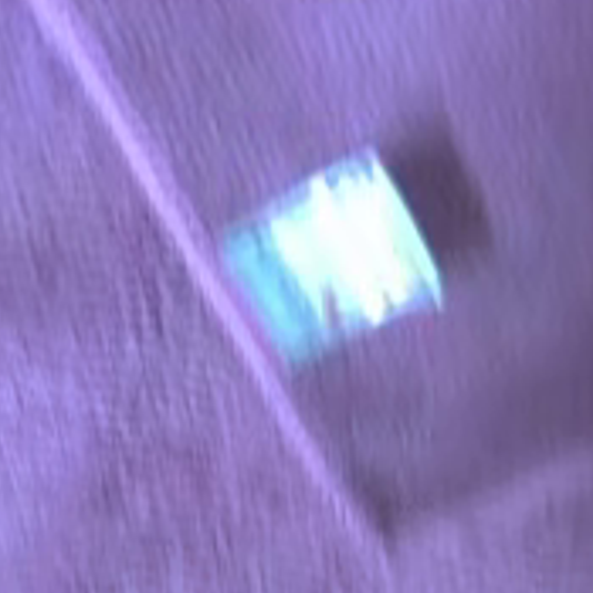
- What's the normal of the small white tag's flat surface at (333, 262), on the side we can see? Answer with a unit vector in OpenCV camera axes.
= [0.02, 0.01, -1.00]
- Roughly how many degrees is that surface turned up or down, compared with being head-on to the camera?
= 1 degree up
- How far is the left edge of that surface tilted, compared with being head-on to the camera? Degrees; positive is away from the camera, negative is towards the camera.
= -3
